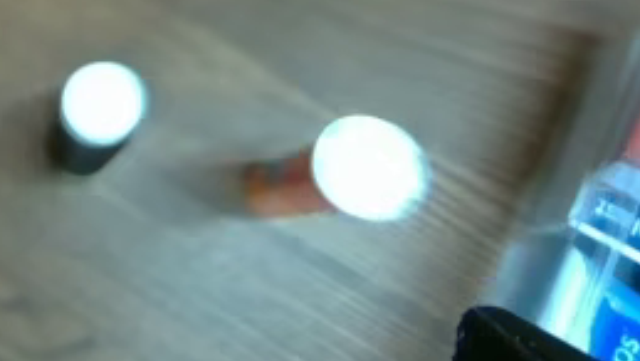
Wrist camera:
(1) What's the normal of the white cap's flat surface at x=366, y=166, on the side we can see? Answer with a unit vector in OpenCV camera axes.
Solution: x=0.29, y=-0.07, z=-0.95
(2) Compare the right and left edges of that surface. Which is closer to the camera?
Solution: left
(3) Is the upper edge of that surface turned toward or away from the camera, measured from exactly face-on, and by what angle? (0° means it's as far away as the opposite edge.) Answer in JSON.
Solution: {"direction": "away", "degrees": 5}
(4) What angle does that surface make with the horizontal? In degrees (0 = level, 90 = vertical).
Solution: 1 degree
